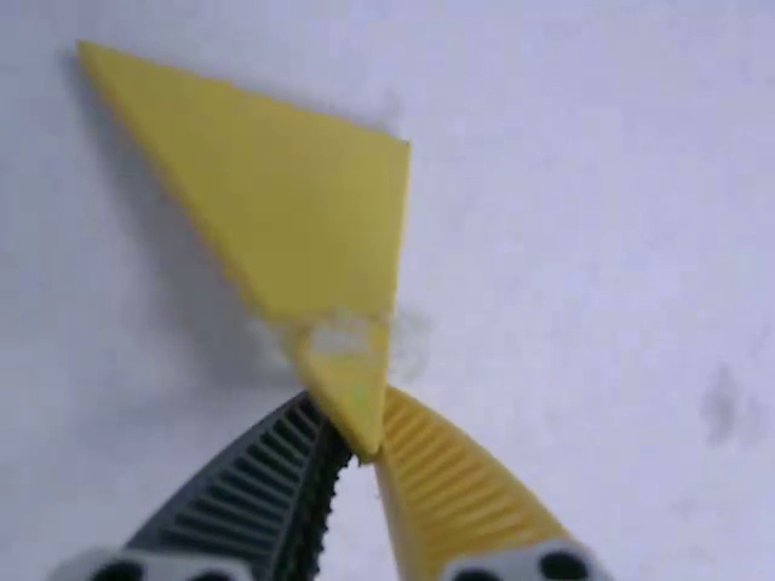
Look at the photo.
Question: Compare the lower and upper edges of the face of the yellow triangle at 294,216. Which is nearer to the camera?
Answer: The lower edge.

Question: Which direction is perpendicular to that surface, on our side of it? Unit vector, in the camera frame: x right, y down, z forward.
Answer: x=0.27, y=-0.17, z=-0.95

